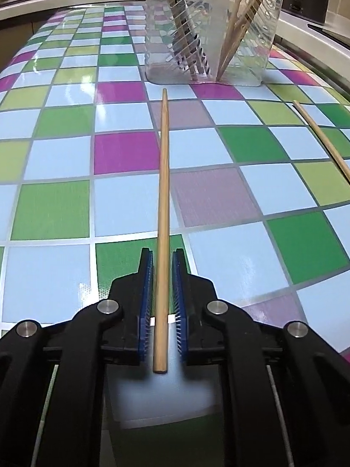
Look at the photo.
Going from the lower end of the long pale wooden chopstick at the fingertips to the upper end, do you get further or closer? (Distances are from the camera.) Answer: further
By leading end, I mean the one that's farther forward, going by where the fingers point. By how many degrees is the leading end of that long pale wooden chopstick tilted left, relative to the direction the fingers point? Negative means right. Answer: -1
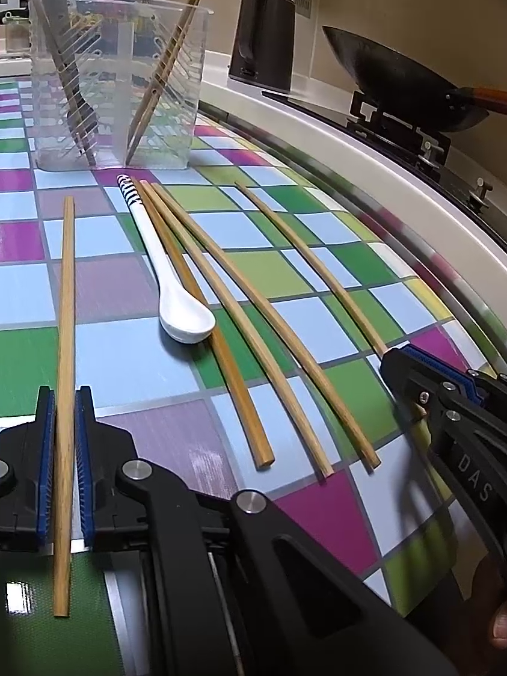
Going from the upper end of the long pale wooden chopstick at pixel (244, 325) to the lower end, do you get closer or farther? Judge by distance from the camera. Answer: closer
